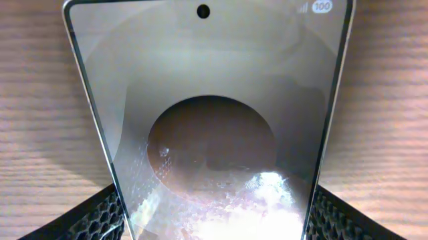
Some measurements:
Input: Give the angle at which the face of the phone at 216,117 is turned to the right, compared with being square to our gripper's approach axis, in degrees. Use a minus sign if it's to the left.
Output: -2
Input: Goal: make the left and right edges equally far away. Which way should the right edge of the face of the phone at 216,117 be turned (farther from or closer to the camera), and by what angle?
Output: Turn it farther from the camera by 2 degrees
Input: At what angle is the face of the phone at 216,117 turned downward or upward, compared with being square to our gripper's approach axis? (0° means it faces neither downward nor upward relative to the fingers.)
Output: 0 degrees
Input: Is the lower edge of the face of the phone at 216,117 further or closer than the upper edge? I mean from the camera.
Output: Further
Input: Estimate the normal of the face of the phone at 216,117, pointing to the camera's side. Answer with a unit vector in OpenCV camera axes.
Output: [-0.04, 0.44, -0.90]
